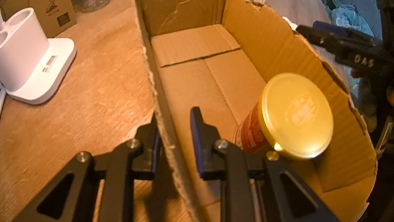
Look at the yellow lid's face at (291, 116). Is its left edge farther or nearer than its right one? Nearer
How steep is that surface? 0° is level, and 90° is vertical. 4 deg
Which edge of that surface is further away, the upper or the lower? The upper edge
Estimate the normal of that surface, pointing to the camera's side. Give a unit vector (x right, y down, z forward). x=0.08, y=-0.42, z=-0.90
